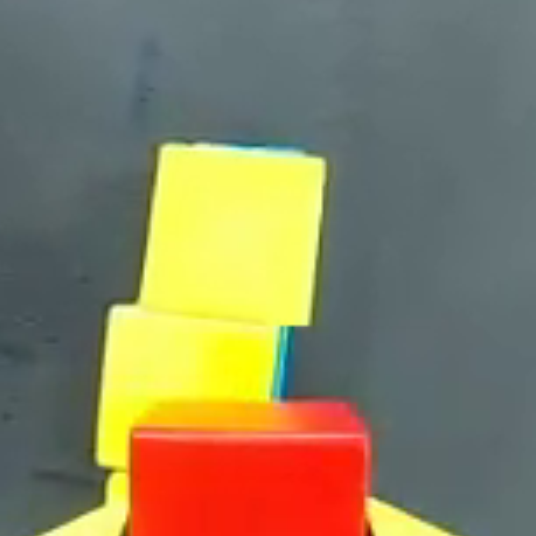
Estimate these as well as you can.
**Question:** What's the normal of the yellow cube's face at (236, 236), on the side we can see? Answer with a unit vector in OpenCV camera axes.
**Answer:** (-0.01, 0.01, -1.00)

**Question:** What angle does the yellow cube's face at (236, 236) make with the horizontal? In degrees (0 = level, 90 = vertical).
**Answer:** 3°

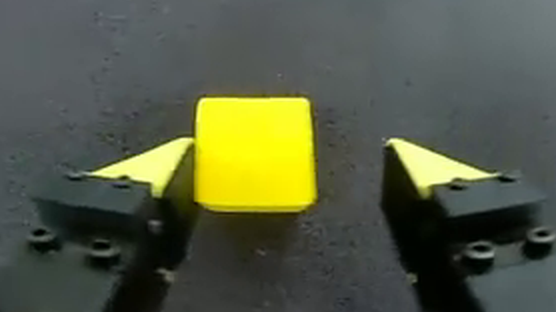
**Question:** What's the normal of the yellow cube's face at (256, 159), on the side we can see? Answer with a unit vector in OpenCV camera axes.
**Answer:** (0.00, -0.19, -0.98)

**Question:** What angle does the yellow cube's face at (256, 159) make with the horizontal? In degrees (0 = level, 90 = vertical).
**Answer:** 0°

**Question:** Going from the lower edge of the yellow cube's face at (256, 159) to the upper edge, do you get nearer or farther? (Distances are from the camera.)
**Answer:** farther

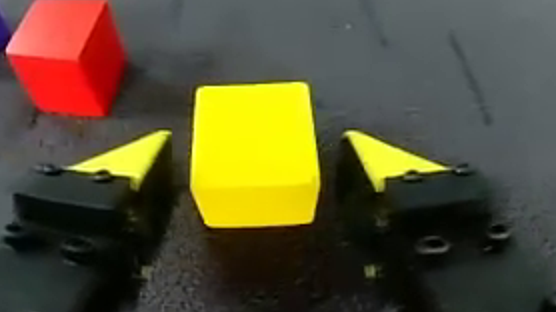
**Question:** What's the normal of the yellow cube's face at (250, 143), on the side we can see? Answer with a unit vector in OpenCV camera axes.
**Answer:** (0.02, -0.51, -0.86)

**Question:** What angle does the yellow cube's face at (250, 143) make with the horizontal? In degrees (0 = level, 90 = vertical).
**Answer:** 2°

